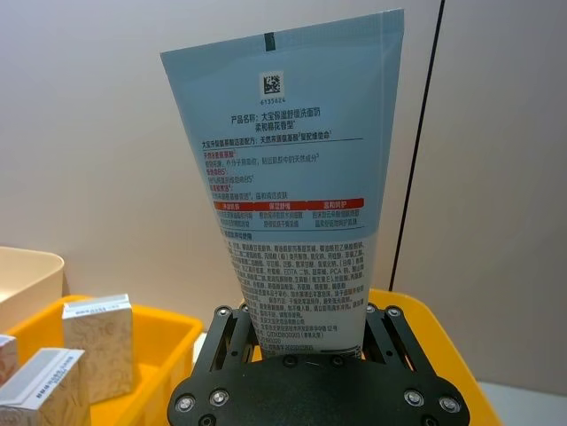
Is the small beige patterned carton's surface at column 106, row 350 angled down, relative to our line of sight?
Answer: yes
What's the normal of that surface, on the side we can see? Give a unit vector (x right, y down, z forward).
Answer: [0.50, 0.21, -0.84]
